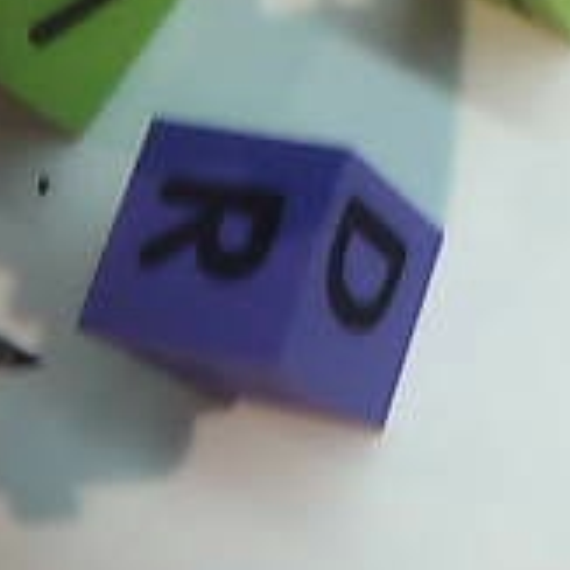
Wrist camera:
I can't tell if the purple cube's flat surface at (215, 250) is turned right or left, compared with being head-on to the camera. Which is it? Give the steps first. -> Normal (right, down, forward): (-0.46, -0.34, -0.82)
Result: Left.
